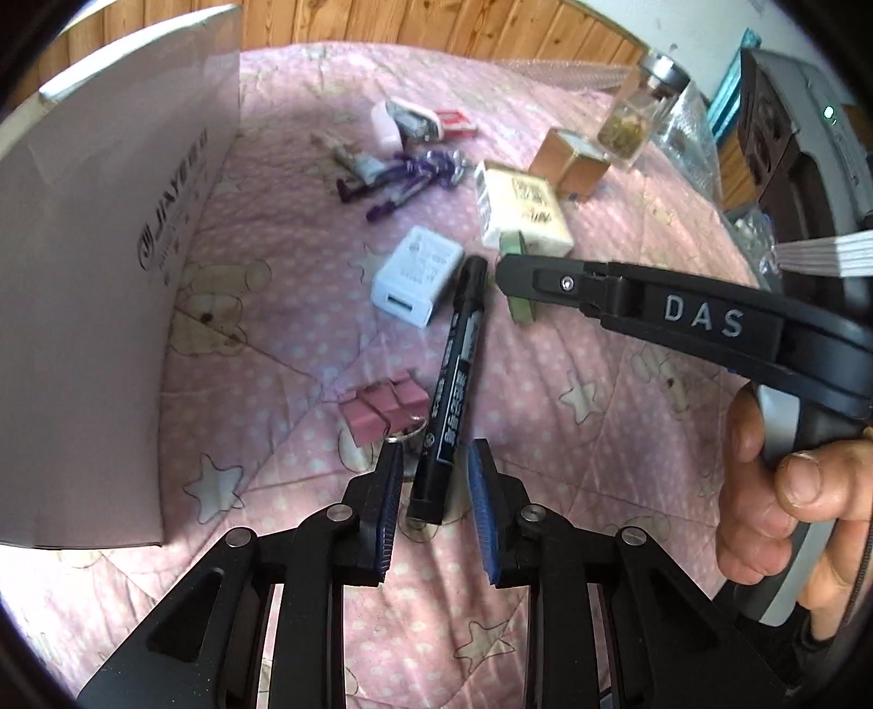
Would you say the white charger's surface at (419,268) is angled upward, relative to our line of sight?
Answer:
Yes.
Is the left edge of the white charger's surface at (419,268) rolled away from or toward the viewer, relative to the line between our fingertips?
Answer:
Toward.
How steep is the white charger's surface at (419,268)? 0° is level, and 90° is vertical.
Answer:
3 degrees.
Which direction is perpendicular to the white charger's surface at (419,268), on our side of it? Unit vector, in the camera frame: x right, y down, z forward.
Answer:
x=0.21, y=-0.42, z=-0.88
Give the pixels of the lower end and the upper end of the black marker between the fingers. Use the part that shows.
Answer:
(422,522) and (477,255)
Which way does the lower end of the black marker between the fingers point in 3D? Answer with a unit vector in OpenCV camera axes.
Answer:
x=-0.20, y=0.84, z=-0.50
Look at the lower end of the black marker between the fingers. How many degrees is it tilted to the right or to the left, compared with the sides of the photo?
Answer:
12 degrees left.
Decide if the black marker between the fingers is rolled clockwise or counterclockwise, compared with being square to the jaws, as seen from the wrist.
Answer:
CW.
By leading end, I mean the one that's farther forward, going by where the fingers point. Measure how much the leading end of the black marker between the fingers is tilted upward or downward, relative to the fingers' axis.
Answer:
45 degrees up.
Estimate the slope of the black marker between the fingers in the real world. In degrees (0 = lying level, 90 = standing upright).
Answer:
1 degree.
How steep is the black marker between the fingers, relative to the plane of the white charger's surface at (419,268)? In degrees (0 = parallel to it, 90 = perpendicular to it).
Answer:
3 degrees.
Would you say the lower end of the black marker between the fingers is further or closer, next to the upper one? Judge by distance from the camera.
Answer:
Closer.
